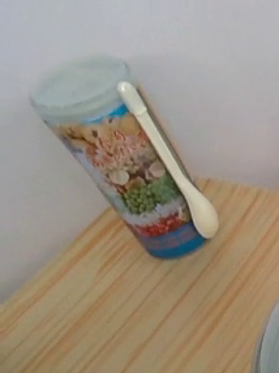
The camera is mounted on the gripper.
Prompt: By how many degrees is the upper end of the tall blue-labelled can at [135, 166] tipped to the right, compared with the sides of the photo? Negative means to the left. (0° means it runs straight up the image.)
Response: -35

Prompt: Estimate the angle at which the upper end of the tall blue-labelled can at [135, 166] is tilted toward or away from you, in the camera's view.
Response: 29 deg toward me

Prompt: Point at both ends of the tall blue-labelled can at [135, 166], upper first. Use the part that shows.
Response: [64, 66] and [195, 249]

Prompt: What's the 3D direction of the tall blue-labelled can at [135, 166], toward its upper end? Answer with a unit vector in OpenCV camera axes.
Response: (-0.46, -0.73, -0.50)

